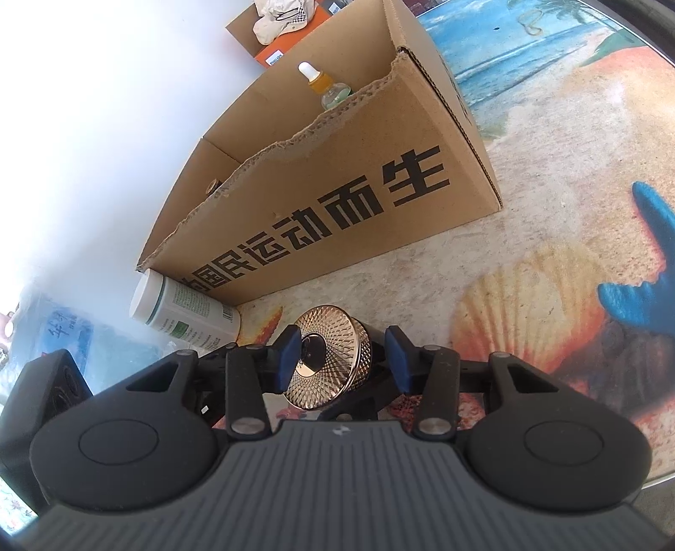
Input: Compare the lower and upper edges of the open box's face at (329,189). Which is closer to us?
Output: the upper edge
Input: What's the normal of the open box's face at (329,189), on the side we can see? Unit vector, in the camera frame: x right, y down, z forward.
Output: (-0.06, 0.89, -0.45)
